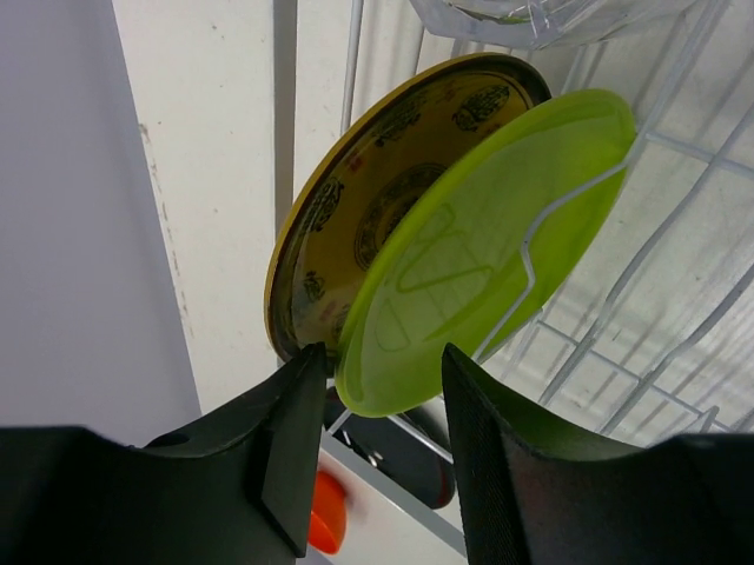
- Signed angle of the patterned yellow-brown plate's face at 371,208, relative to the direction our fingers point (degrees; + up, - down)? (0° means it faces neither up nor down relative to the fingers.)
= -3
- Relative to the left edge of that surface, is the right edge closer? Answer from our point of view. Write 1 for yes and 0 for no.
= 0
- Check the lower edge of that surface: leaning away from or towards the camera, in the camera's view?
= away
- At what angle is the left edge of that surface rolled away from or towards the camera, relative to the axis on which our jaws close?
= towards by 40°
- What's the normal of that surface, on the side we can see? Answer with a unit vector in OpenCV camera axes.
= (0.63, 0.61, -0.48)
